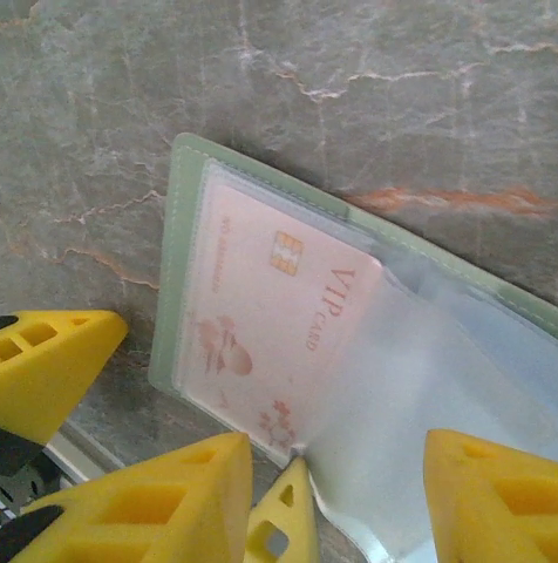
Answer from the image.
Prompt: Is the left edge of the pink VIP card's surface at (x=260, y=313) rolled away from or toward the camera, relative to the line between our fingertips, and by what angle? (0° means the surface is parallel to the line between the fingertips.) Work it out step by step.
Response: Normal (right, down, forward): x=-0.57, y=0.34, z=-0.75
Line between the fingertips: x=0.99, y=0.00, z=-0.12
Result: 29 degrees away

